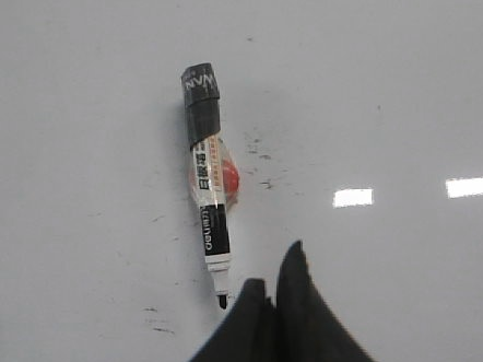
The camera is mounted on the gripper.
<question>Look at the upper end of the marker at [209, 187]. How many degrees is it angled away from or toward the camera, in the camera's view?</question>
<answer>Toward the camera by 1 deg.</answer>
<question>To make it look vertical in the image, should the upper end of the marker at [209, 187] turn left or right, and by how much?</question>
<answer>Turn it right by 6 deg.</answer>
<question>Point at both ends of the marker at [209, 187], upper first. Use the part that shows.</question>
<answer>[196, 64] and [222, 308]</answer>
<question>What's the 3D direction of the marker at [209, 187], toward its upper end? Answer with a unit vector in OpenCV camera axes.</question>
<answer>x=-0.10, y=-0.99, z=-0.02</answer>
